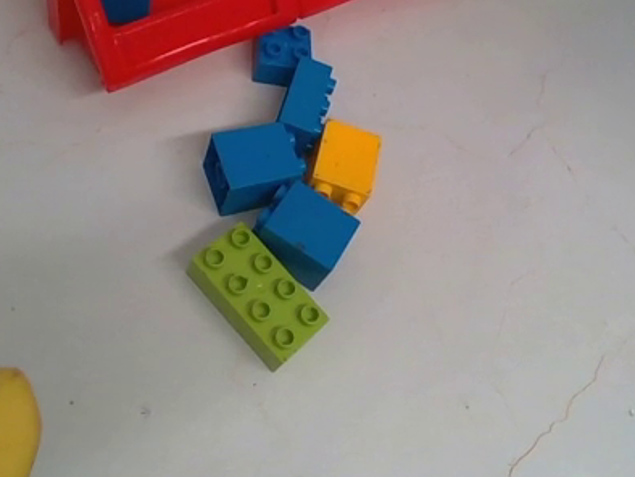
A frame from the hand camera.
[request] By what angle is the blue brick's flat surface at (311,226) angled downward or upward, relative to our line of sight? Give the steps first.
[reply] Normal (right, down, forward): (0.24, -0.38, -0.89)
Result: Upward by 24°.
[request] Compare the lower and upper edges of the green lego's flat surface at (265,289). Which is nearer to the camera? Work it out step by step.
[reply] Normal (right, down, forward): (0.23, -0.33, -0.92)
Result: The lower edge.
